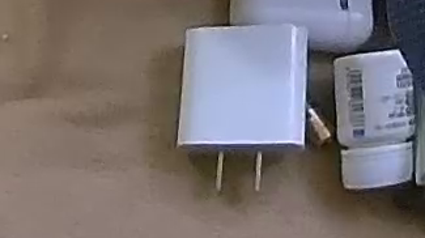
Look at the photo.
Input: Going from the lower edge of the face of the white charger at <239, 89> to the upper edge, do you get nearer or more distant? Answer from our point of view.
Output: more distant
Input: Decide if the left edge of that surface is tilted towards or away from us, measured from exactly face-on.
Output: towards
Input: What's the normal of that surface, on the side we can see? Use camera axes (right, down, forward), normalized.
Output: (0.13, -0.17, -0.98)
